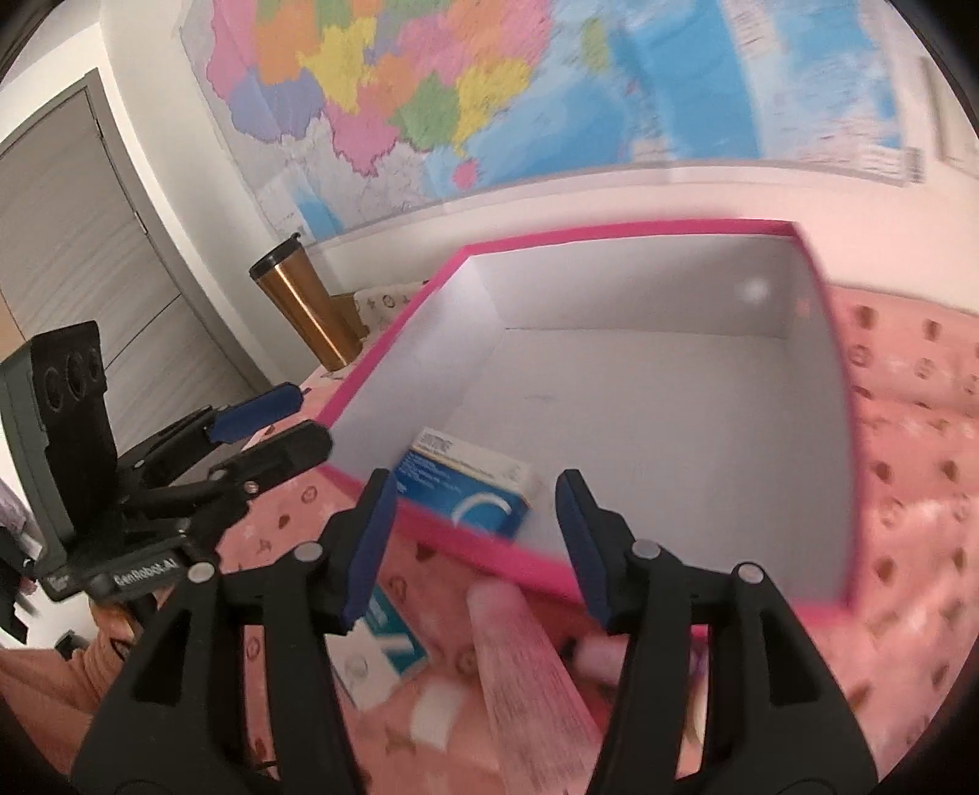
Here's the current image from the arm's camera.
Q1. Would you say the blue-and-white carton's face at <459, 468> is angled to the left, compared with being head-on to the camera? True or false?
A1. true

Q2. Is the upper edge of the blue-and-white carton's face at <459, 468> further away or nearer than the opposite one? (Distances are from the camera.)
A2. further away

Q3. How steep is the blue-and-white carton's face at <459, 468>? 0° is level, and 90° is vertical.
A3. 3°

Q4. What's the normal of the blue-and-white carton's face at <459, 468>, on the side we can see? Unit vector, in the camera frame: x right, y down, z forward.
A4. [-0.38, -0.63, -0.67]

